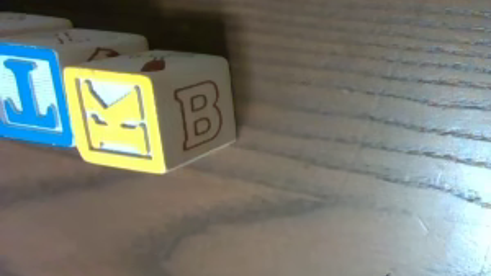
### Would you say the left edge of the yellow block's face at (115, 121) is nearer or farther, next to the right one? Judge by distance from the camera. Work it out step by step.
Normal (right, down, forward): x=-0.59, y=0.34, z=-0.73
Result: farther

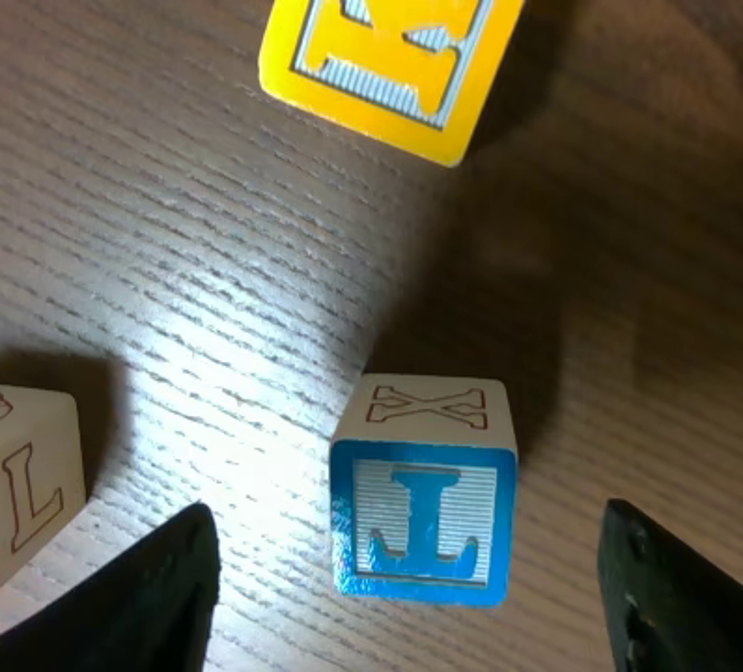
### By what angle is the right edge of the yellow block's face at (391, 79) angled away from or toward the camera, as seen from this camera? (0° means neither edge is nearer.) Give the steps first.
Normal (right, down, forward): x=-0.11, y=0.28, z=-0.95
Result: 5 degrees toward

